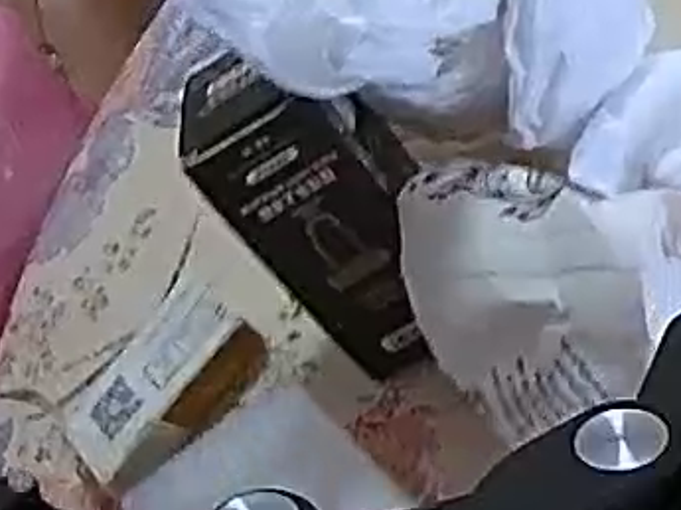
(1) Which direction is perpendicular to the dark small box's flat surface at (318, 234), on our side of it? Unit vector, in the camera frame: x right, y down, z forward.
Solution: x=0.05, y=0.64, z=-0.77
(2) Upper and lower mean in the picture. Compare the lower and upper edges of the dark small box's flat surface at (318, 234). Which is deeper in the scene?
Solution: lower
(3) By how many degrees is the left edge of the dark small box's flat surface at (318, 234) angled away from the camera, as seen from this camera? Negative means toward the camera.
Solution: -2
